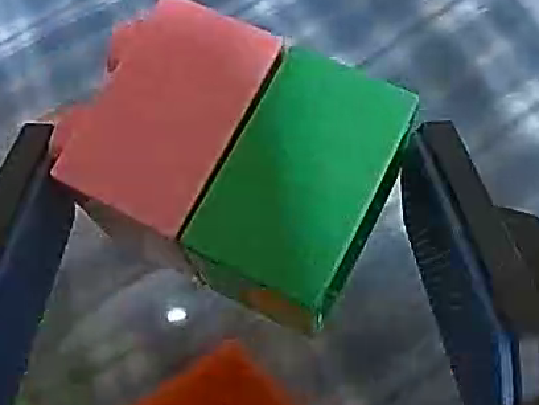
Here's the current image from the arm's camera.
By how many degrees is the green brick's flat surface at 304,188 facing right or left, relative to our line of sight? 1 deg left.
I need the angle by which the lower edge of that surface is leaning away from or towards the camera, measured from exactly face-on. 17 deg towards.
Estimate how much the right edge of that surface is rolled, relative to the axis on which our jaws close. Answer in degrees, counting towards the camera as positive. 5
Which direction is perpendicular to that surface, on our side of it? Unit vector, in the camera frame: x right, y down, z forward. (-0.06, -0.27, -0.96)
